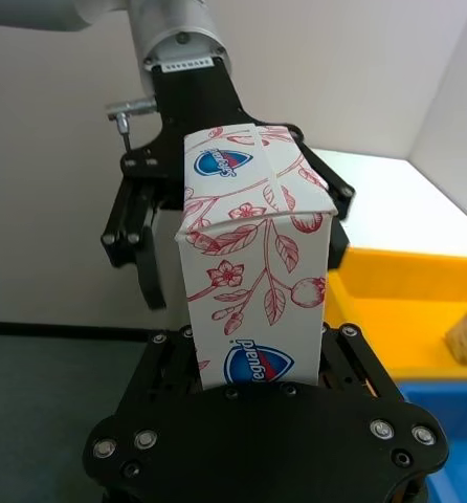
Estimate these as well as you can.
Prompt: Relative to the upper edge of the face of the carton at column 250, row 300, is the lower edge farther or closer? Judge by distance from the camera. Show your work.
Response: Normal (right, down, forward): [0.05, 0.52, -0.85]
Result: Farther

